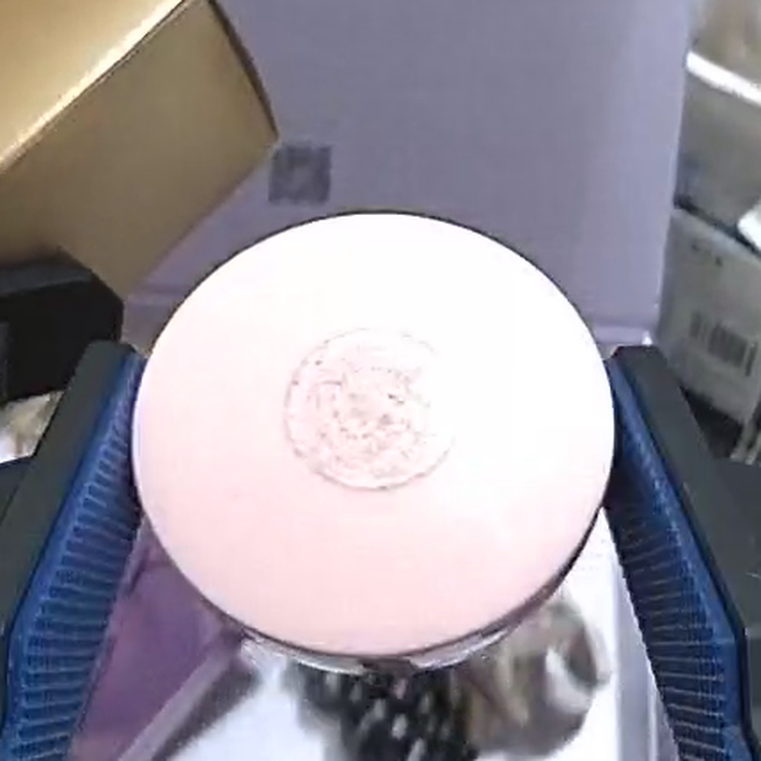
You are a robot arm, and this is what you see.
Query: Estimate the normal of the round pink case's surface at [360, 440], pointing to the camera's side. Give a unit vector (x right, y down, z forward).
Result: (-0.06, -0.39, -0.92)
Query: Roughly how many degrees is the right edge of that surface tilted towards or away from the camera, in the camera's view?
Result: towards the camera by 4 degrees
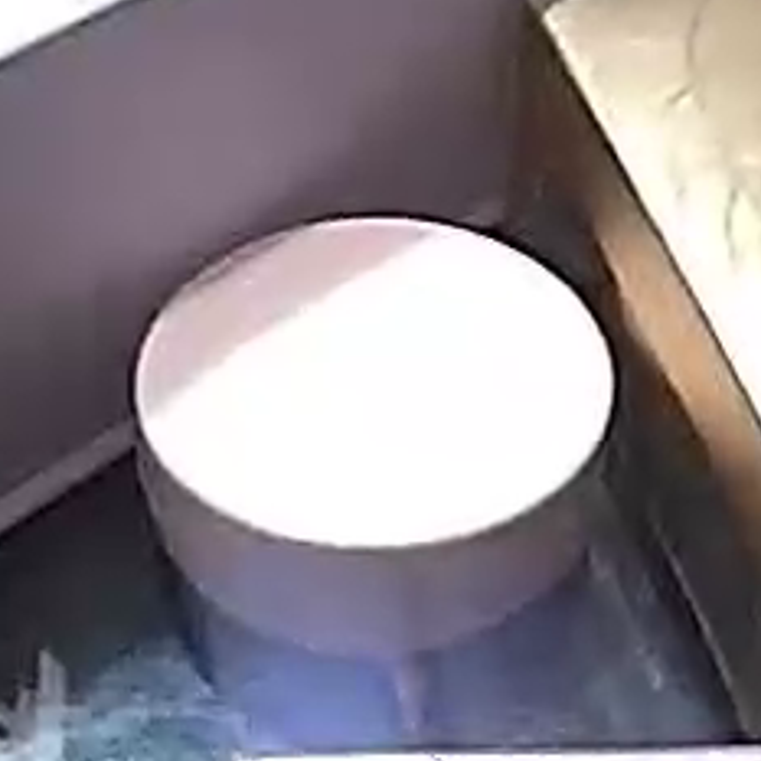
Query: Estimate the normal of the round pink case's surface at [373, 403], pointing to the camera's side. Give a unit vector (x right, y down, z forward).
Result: (0.01, -0.70, -0.71)
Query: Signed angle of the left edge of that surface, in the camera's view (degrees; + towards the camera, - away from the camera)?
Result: 1
